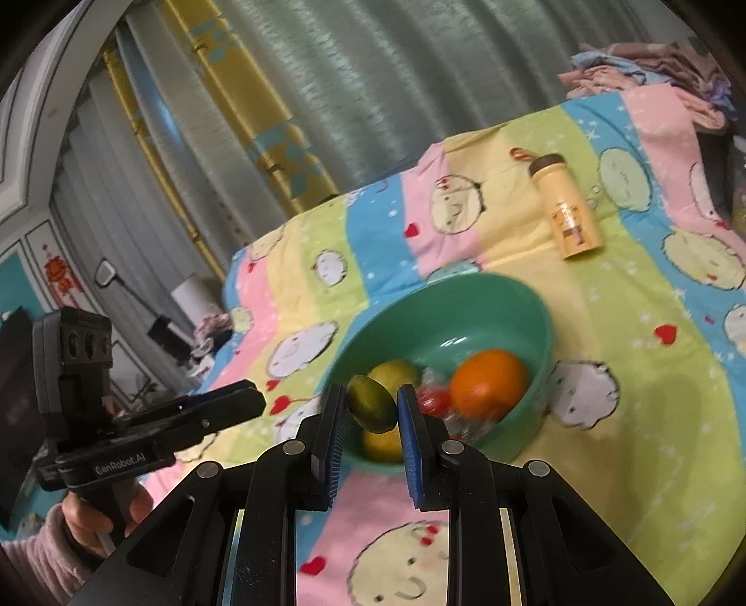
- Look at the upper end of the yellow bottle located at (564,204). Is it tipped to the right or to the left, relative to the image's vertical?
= To the left
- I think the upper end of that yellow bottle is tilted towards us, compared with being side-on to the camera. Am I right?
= No
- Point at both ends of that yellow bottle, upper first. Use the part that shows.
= (540,157) and (584,253)
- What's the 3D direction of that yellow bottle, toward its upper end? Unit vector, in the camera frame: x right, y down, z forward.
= x=-0.21, y=-0.96, z=0.21
